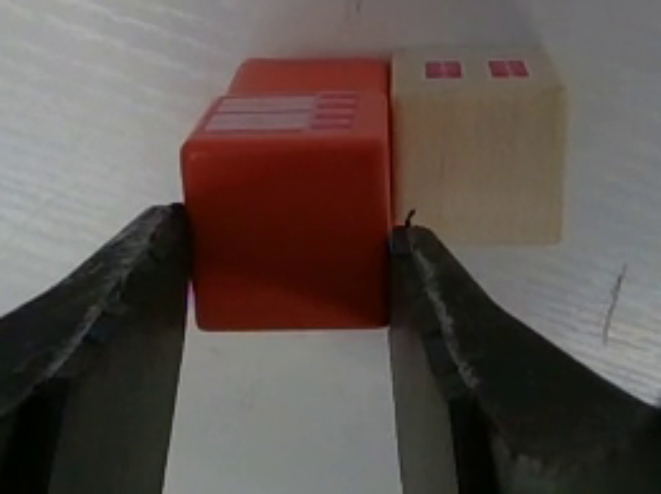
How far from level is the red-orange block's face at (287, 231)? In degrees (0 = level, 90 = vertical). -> 4°.
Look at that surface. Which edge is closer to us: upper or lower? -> Upper.
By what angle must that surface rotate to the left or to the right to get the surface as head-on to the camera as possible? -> Turn it 4° right.
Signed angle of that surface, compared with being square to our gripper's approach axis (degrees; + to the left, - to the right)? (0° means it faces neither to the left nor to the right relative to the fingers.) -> 1
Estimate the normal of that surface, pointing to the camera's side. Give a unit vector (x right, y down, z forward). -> (-0.02, 0.39, -0.92)
